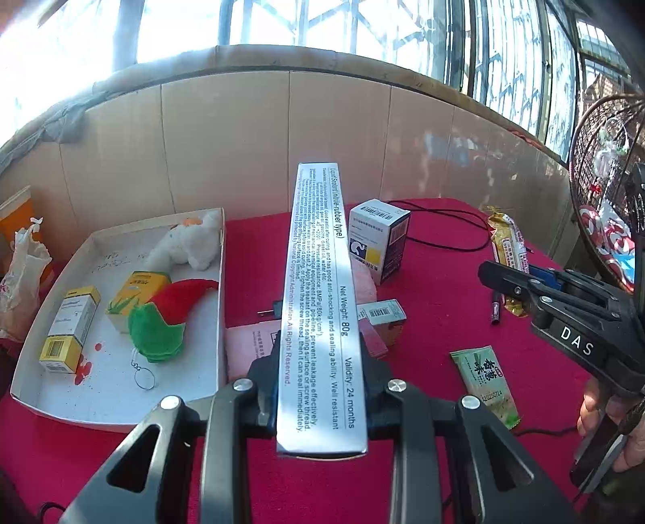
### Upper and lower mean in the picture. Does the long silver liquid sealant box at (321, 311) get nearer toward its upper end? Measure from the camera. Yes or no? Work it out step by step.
Ends: upper (318, 163); lower (324, 458)
Axis, lower to upper (right, down, forward): (-0.02, -0.76, 0.65)
Result: no

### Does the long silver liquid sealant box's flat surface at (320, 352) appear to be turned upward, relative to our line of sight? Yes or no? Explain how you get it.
Normal (right, down, forward): (0.00, -0.65, -0.76)
Result: yes

